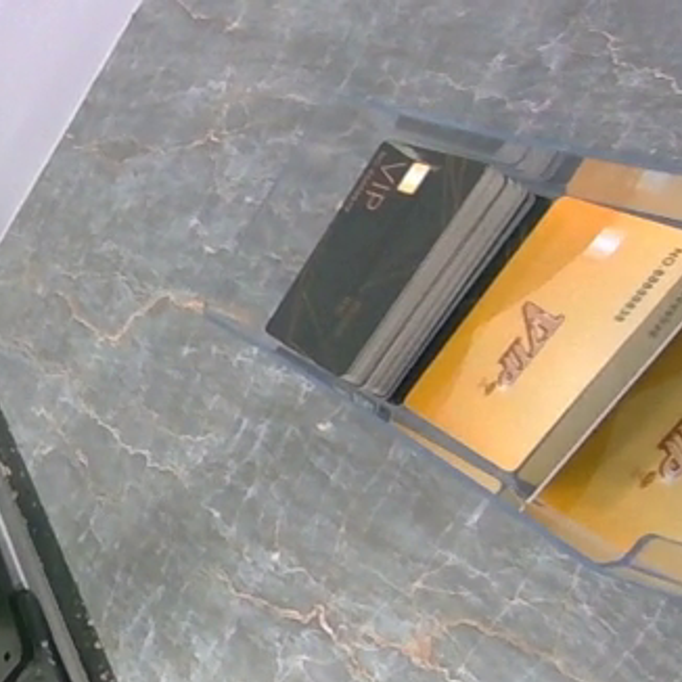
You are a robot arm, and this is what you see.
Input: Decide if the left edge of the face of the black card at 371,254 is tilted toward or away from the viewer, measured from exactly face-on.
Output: away from the viewer
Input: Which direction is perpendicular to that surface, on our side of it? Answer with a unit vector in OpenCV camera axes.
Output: (-0.63, -0.30, -0.71)
